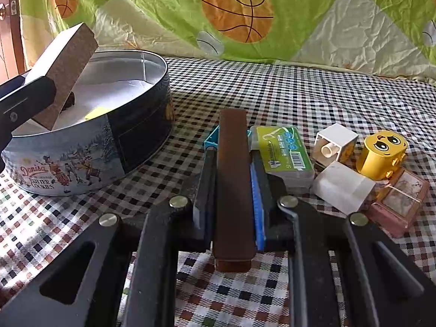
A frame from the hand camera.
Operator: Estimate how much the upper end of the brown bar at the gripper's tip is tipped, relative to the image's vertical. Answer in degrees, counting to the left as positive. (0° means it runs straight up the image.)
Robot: 2
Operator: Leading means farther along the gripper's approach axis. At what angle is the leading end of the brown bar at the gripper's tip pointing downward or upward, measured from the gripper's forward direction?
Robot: up by 19°
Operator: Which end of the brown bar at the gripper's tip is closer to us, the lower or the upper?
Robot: lower
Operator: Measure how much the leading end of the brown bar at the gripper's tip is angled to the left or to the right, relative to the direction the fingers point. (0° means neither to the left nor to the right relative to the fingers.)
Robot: left by 1°
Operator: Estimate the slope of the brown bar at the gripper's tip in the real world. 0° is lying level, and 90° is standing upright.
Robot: 9°
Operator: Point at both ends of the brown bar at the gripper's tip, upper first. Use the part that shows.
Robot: 231,108 and 236,272
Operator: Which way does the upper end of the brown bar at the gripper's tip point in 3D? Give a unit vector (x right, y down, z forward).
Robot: (0.03, -0.77, 0.63)
